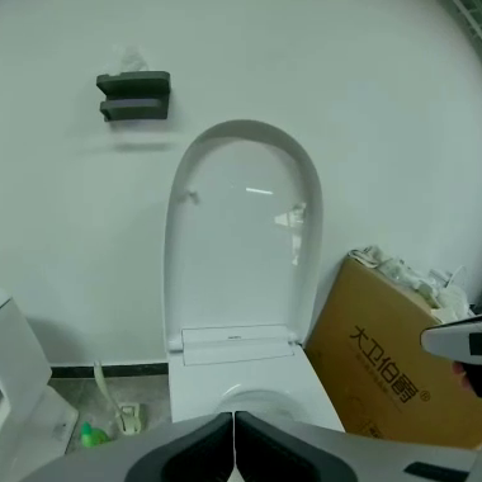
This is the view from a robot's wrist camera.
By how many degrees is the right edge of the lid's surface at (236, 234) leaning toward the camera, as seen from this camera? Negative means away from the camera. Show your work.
Normal (right, down, forward): [0.29, 0.07, -0.96]
Result: -15
